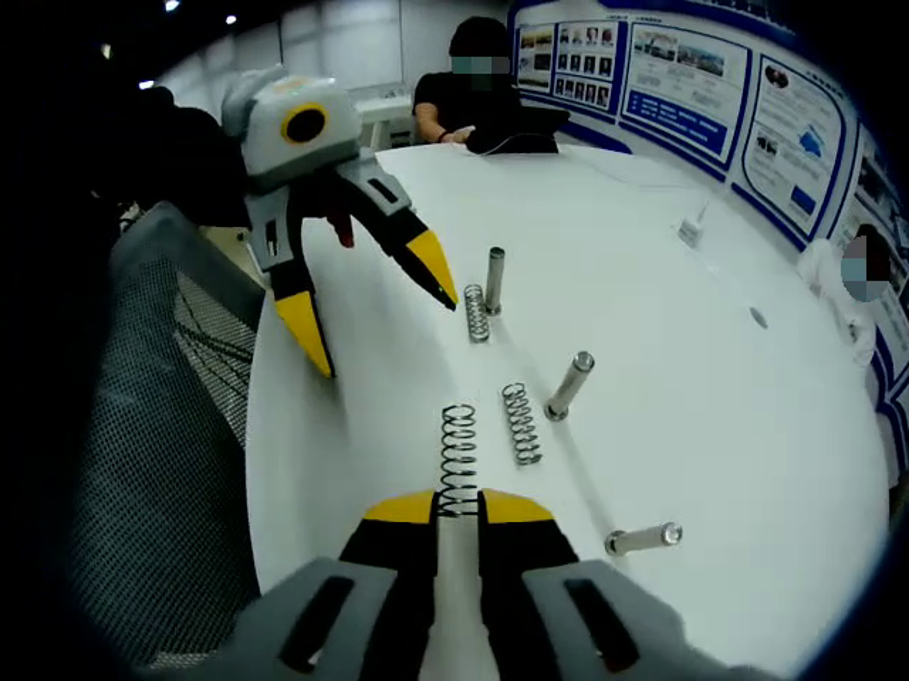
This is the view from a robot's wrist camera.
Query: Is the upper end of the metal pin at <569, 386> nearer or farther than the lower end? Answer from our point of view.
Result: nearer
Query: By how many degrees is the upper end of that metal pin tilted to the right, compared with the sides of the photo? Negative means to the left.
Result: 30
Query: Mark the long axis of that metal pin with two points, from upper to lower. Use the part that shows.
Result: <588, 353> and <549, 419>
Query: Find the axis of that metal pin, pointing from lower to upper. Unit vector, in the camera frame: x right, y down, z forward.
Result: x=-0.01, y=-0.64, z=-0.77
